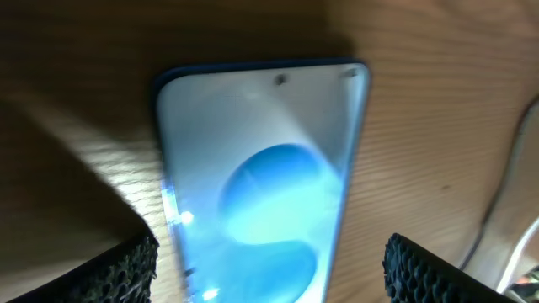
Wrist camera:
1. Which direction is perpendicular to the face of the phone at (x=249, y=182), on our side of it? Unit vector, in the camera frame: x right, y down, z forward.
[0.47, 0.39, -0.79]
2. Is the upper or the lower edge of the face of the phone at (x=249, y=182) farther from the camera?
lower
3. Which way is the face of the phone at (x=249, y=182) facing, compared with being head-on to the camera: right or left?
right
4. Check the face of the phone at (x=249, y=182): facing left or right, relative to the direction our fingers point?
right
